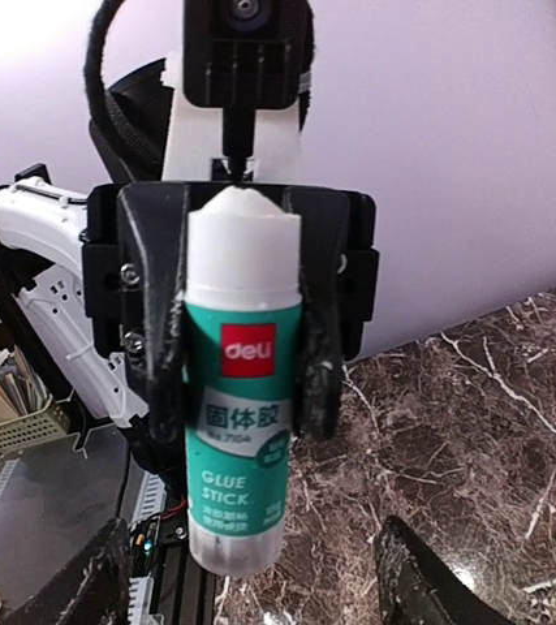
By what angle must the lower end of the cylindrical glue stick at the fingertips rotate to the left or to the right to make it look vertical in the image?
Turn it 2 degrees right
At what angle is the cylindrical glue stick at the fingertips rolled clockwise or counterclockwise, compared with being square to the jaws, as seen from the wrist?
3 degrees CW
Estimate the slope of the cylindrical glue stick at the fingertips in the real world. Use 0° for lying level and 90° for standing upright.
63 degrees
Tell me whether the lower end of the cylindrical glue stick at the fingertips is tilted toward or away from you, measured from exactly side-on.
Away
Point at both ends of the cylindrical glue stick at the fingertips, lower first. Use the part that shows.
x=235, y=576 and x=248, y=188
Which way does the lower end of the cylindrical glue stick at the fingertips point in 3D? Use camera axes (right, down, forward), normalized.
x=-0.05, y=0.96, z=0.26
